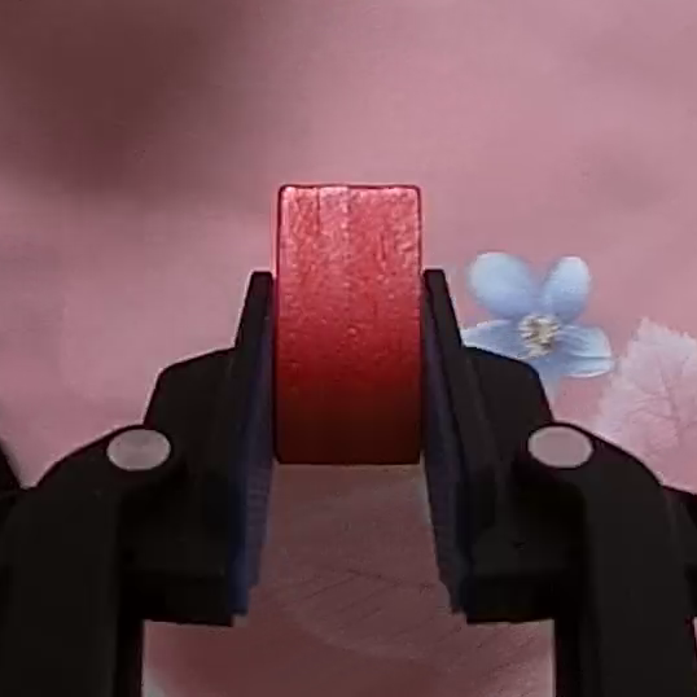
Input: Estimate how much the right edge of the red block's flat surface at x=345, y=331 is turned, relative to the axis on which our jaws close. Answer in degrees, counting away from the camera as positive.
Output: -1
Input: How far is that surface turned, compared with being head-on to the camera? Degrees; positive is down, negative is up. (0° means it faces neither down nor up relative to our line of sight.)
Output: 1
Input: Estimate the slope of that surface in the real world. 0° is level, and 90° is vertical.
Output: 11 degrees.
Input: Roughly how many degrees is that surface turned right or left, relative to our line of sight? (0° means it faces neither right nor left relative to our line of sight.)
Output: 0 degrees.
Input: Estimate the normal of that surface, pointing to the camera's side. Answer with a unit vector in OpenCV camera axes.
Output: x=0.00, y=0.03, z=-1.00
